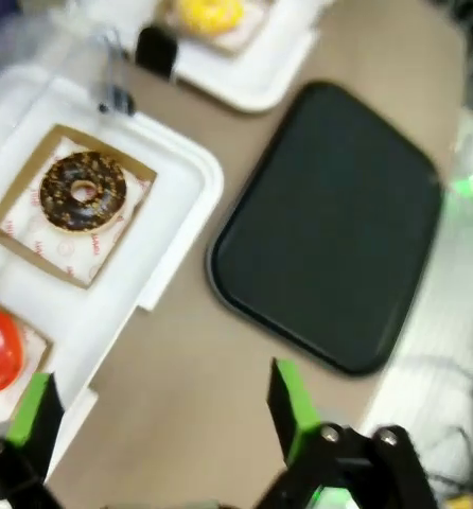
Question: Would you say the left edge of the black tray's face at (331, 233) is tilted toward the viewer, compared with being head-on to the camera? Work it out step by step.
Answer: Normal (right, down, forward): x=0.26, y=-0.17, z=-0.95
Result: Yes

